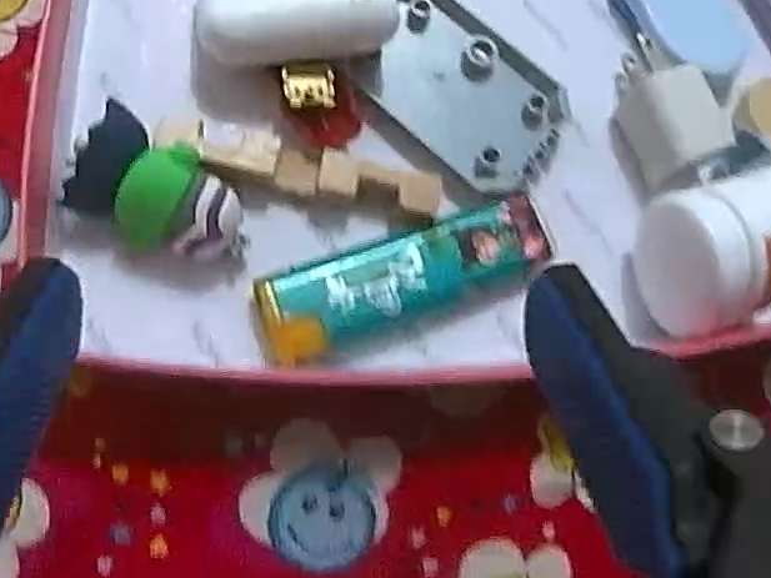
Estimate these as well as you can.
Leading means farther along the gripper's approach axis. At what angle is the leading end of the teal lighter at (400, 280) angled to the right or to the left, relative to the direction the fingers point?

71 degrees to the right

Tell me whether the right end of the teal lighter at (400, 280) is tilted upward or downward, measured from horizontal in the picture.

upward

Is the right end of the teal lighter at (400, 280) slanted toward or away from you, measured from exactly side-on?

away from me

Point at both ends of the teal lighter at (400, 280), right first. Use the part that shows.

(541, 223) and (256, 331)

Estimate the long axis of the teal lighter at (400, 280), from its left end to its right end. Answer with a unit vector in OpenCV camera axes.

x=0.90, y=-0.33, z=0.29

